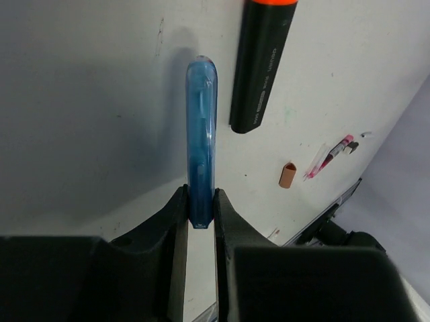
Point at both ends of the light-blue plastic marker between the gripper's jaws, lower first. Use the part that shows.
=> (199, 228) and (204, 56)
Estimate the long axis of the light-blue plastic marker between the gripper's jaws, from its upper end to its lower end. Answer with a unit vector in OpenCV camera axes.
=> [-0.05, 0.89, 0.46]
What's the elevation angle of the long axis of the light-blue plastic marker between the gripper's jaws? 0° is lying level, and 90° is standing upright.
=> 12°
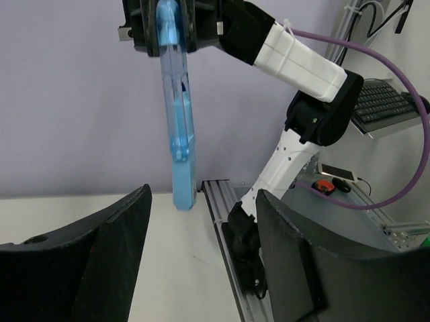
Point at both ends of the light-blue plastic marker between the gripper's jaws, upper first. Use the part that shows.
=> (167, 0) and (188, 210)
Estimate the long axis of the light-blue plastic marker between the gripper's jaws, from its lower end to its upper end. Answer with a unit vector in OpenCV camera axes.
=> [-0.05, -0.93, -0.35]
